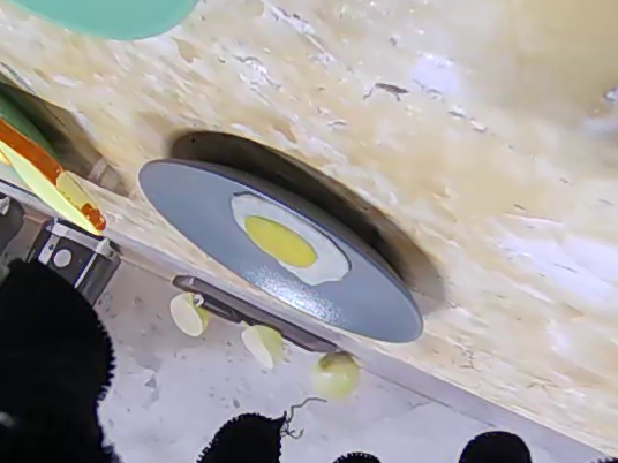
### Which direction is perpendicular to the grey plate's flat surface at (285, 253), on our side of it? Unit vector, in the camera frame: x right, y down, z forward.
x=-0.43, y=0.81, z=-0.40

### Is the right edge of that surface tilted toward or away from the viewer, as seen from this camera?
Toward

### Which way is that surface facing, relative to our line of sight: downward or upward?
Down

